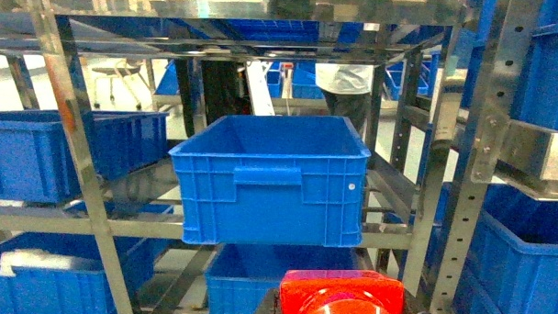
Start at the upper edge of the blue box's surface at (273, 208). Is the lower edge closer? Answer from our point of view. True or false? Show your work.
Normal (right, down, forward): (-0.07, 0.29, -0.96)
Result: False.
